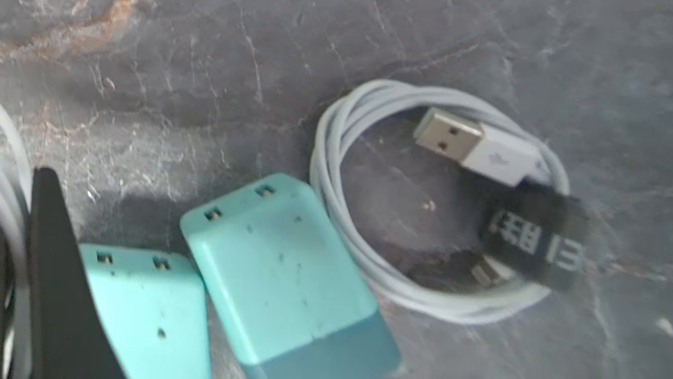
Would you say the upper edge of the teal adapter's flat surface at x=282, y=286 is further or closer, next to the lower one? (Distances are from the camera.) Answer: Closer.
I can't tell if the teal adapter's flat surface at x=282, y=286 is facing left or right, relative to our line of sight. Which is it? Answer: Right.
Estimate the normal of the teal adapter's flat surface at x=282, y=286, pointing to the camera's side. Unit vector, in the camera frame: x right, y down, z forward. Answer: (0.34, 0.11, -0.94)
